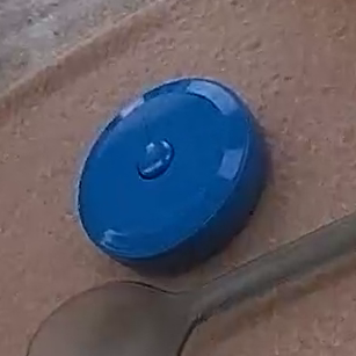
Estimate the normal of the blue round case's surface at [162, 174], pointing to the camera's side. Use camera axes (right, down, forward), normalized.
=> (-0.48, -0.44, -0.75)
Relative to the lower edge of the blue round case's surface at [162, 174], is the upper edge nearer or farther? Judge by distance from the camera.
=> Farther
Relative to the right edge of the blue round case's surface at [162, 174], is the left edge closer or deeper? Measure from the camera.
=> Deeper
